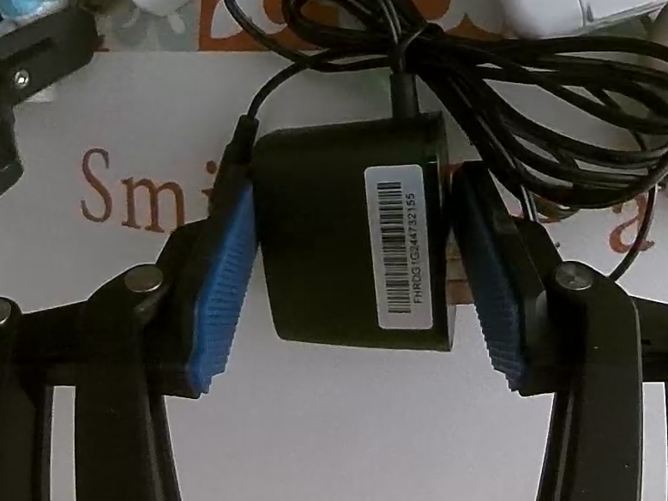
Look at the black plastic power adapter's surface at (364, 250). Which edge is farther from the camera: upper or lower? lower
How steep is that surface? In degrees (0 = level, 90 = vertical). 8 deg
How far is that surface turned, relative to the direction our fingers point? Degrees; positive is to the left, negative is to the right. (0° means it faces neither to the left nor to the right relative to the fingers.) 14
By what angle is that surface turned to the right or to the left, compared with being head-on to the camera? 13 deg left
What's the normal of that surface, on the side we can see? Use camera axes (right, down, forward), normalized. (-0.26, 0.38, -0.89)
